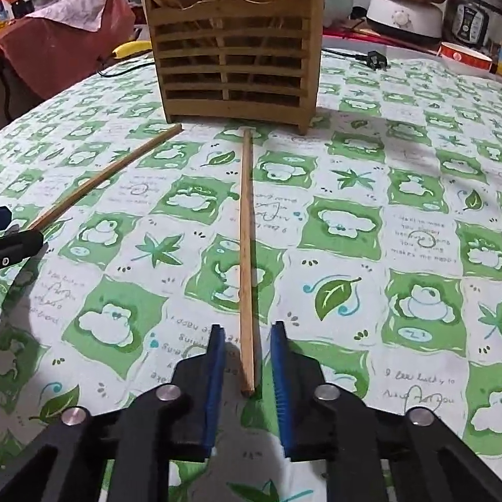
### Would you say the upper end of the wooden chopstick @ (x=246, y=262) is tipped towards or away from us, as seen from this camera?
Away

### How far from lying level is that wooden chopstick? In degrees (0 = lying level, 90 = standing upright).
0 deg

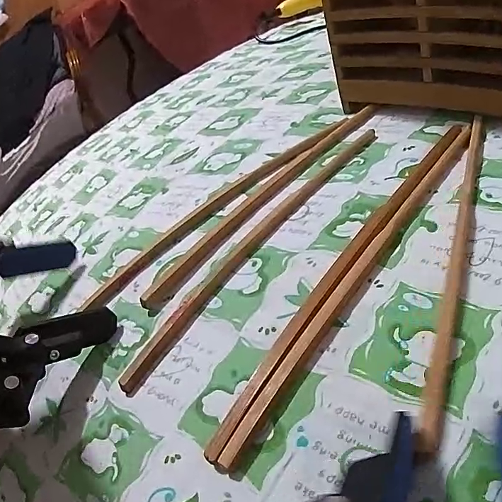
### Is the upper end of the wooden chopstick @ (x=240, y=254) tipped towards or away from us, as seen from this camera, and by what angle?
Away by 25 deg

